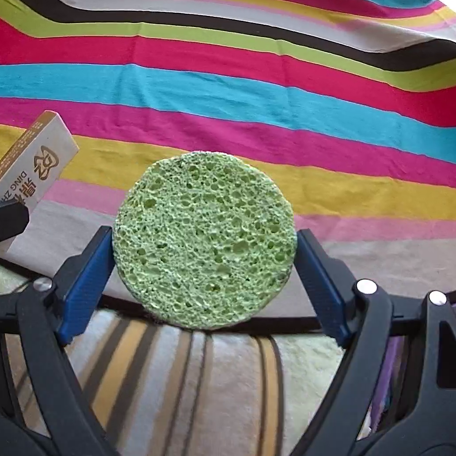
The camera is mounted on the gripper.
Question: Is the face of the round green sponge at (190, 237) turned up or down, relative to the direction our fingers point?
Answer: Up

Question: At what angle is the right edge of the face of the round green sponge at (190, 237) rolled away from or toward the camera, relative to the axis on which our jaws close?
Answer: 1 degree toward the camera

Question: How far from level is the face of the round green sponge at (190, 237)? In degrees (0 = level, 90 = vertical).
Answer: 7 degrees

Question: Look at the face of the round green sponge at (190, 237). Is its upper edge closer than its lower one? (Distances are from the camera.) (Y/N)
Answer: N

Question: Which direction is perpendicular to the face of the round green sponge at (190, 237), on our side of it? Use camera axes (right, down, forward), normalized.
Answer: (0.06, -0.26, -0.96)

